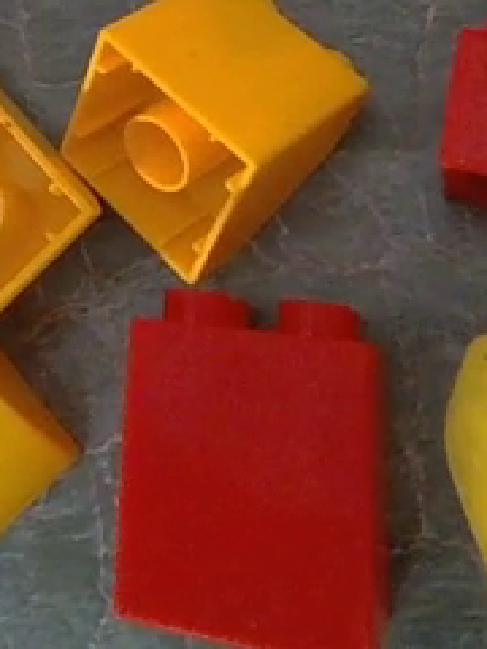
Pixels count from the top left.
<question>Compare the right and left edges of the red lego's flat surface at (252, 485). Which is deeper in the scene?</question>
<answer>Left</answer>
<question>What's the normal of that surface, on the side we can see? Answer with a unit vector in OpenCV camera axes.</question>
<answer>(-0.14, -0.01, -0.99)</answer>
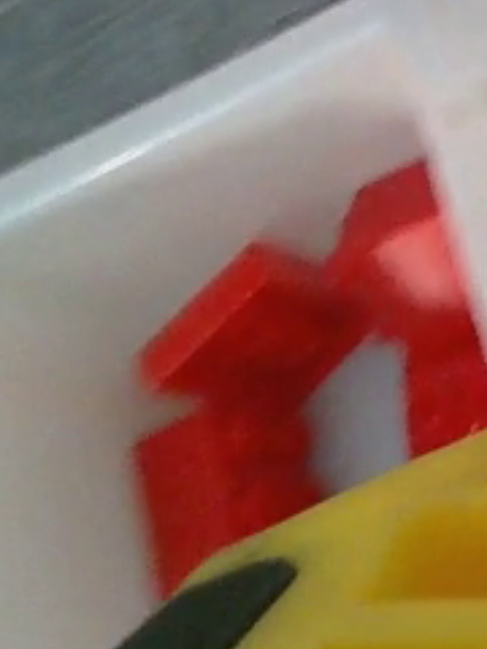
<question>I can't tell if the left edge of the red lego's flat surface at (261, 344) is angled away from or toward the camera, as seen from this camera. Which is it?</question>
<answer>Toward</answer>
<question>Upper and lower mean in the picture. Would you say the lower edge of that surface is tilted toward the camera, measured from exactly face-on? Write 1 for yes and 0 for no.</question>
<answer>0</answer>
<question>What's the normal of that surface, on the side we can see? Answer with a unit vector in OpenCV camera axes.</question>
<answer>(0.39, 0.72, -0.57)</answer>
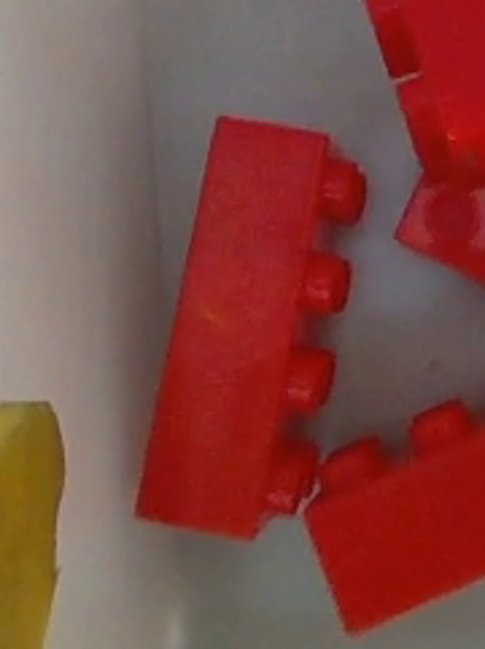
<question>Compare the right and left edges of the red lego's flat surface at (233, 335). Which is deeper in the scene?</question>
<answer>Left</answer>
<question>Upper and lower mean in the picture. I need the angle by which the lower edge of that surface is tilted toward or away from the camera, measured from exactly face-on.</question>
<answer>1° toward</answer>
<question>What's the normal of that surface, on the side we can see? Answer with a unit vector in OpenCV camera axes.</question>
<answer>(-0.18, -0.02, -0.98)</answer>
